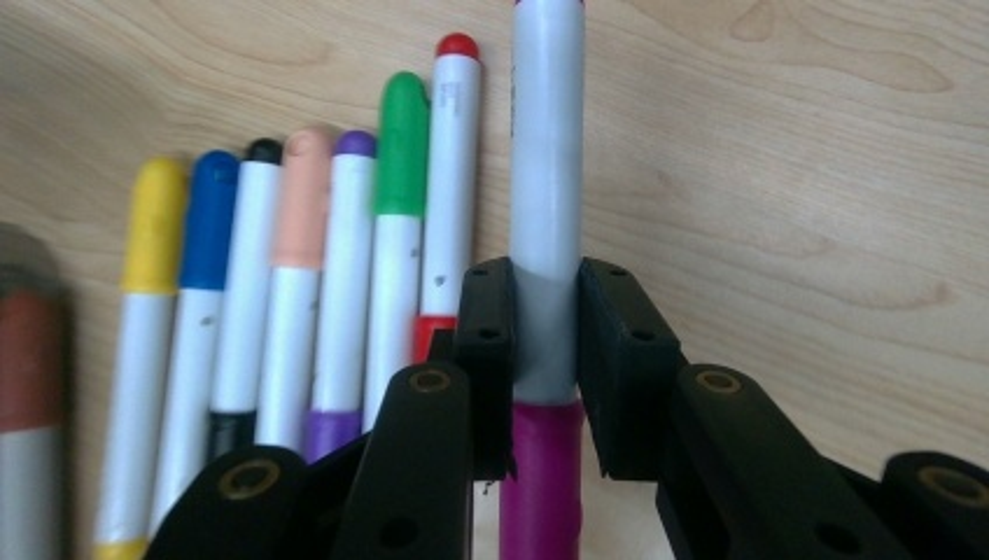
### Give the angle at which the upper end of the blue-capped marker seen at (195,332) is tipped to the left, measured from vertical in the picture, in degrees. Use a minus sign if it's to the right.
-7

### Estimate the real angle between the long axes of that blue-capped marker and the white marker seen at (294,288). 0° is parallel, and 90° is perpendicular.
1 degree

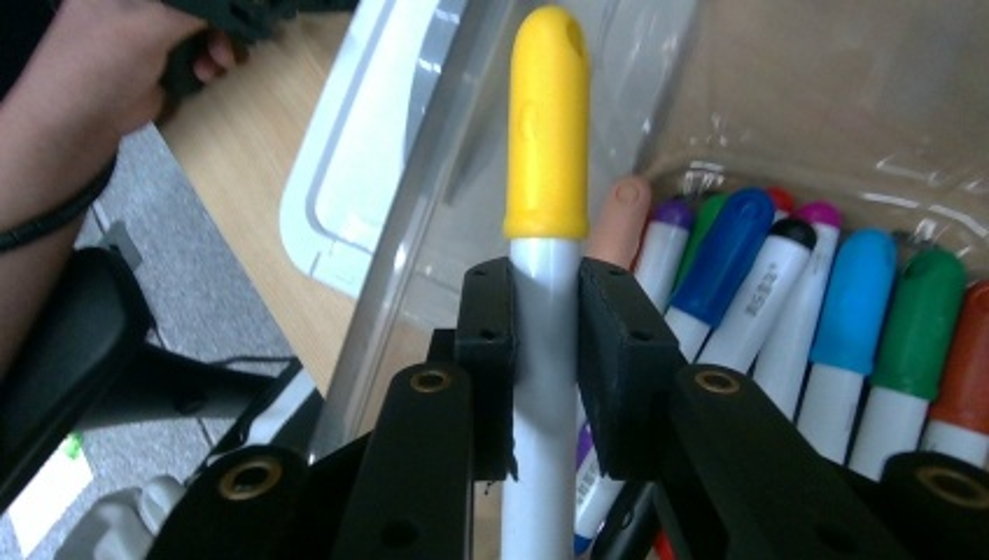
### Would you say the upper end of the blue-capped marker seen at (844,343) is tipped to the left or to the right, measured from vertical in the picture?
right

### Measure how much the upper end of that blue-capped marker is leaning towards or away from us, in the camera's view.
3 degrees away

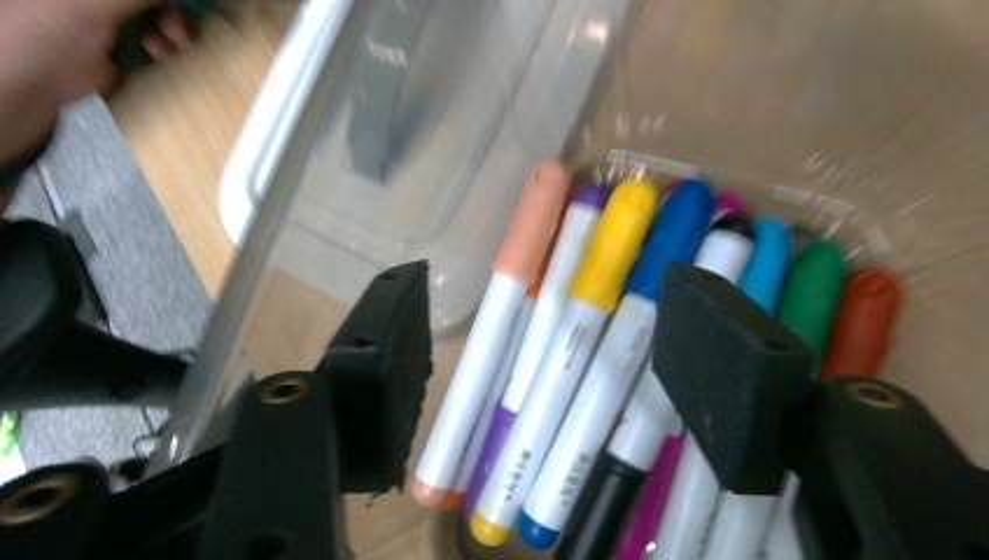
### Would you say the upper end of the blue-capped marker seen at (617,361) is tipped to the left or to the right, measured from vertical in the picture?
right

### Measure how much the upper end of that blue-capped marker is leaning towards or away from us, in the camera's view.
3 degrees towards

